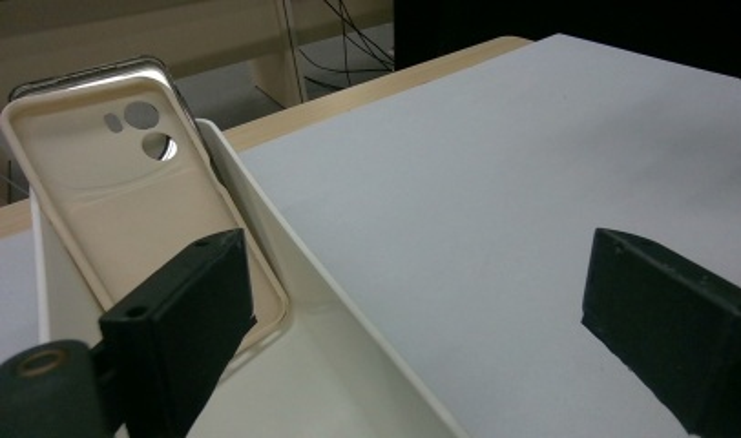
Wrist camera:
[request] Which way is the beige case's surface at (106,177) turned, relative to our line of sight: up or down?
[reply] up
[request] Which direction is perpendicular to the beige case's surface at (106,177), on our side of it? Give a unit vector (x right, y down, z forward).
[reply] x=0.51, y=-0.18, z=-0.84
